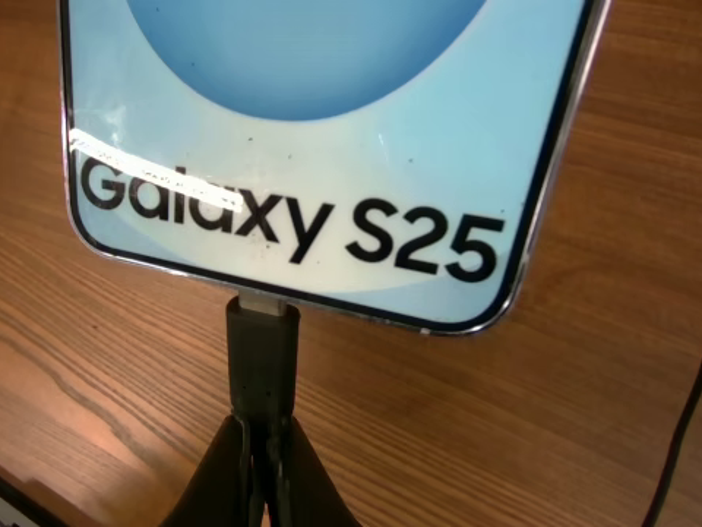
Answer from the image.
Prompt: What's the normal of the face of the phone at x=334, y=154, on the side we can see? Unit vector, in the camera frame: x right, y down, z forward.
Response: [-0.16, 0.26, -0.95]

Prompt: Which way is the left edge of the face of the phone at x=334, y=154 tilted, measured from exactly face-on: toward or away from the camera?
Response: away from the camera

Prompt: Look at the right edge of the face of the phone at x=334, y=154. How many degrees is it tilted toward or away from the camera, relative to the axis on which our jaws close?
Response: toward the camera by 19 deg

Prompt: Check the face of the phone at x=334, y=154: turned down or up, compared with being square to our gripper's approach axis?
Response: up

